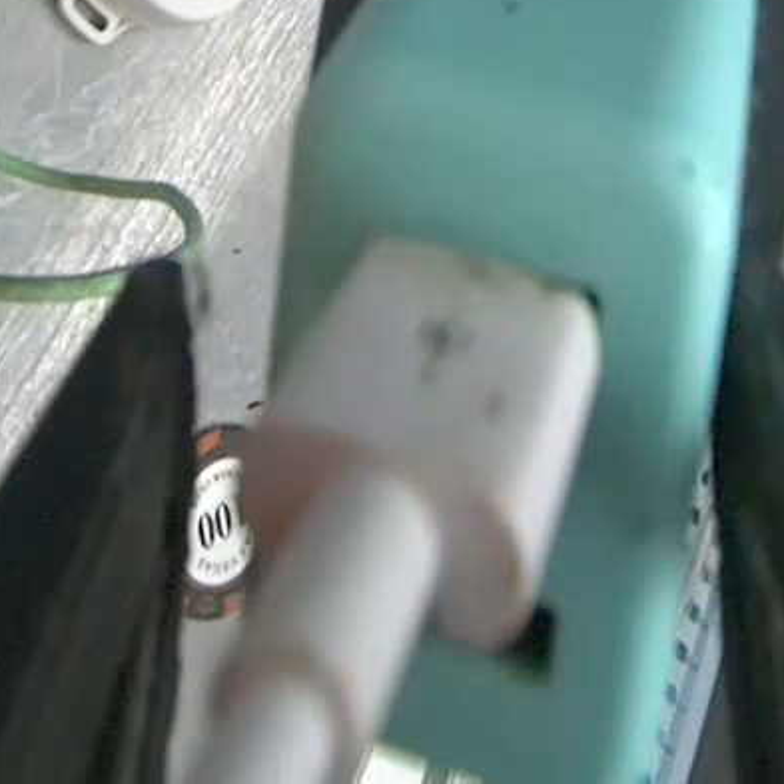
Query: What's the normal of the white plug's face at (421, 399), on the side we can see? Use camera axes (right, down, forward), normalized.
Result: x=0.06, y=-0.61, z=-0.79
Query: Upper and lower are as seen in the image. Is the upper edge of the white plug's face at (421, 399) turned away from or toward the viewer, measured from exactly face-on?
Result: Away.
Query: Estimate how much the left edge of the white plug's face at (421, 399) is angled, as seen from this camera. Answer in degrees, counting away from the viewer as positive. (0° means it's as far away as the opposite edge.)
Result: -5
